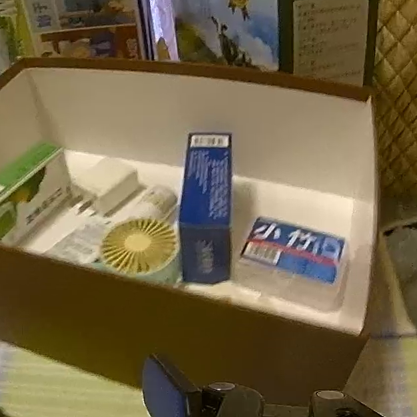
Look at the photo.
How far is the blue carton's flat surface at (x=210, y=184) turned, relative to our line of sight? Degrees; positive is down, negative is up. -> -51
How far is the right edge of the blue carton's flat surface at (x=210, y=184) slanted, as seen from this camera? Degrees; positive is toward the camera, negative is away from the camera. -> 1
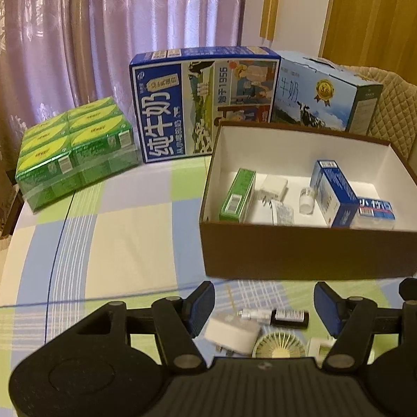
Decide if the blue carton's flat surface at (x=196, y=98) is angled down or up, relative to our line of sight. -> down
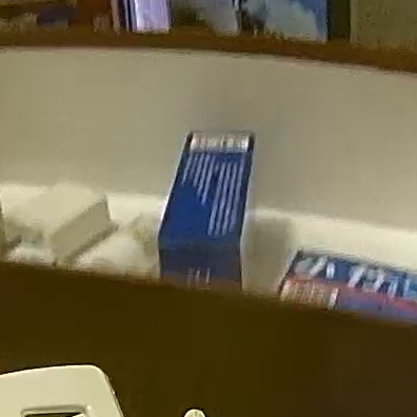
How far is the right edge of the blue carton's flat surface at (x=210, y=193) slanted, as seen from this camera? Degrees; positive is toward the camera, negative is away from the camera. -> 3
